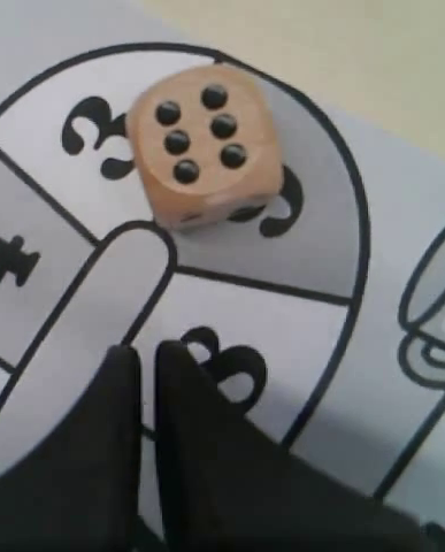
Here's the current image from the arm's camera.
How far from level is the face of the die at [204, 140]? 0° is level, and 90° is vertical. 2 deg
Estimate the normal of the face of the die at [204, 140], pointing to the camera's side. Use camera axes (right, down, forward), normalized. x=0.04, y=-0.02, z=-1.00
